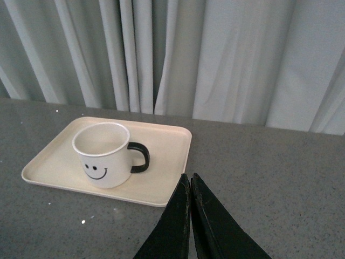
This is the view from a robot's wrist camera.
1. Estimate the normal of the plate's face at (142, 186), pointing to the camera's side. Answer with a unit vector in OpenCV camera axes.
[0.00, -0.83, -0.56]
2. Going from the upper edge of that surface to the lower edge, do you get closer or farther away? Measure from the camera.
closer
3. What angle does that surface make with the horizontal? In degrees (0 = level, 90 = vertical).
0 degrees
